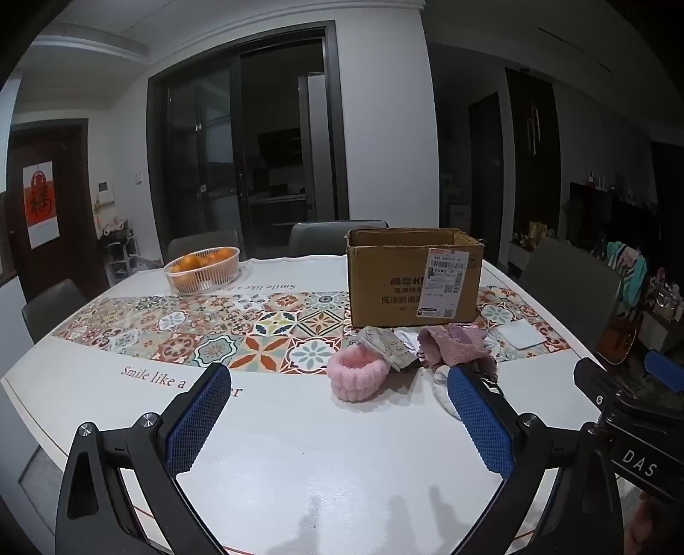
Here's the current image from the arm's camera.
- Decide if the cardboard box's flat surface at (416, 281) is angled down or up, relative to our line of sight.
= down
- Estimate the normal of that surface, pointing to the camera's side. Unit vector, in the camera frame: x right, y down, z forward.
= [-0.05, 0.38, -0.92]
